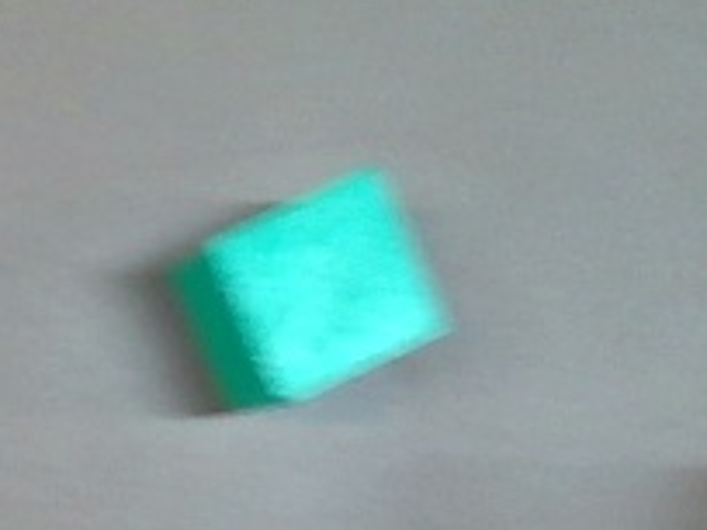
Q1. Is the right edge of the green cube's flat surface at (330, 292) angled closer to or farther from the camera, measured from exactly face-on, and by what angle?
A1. farther by 21°

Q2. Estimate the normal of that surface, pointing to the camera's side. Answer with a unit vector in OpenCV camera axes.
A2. [0.37, -0.12, -0.92]

